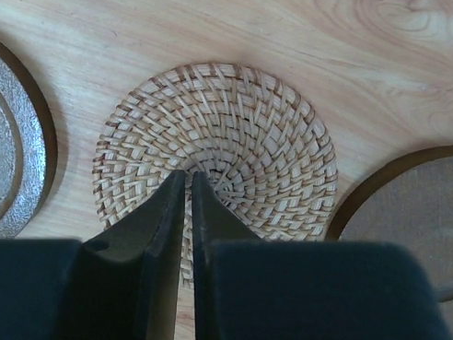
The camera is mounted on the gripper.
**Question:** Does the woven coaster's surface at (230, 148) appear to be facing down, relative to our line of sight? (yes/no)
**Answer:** Yes

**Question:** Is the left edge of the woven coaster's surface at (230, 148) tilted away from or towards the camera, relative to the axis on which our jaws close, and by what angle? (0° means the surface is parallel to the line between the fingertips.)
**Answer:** 1° towards

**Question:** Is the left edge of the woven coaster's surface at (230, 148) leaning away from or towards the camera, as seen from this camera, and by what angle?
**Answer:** 5° towards

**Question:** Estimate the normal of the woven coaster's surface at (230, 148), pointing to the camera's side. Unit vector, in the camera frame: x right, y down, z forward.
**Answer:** [0.08, 0.32, -0.94]

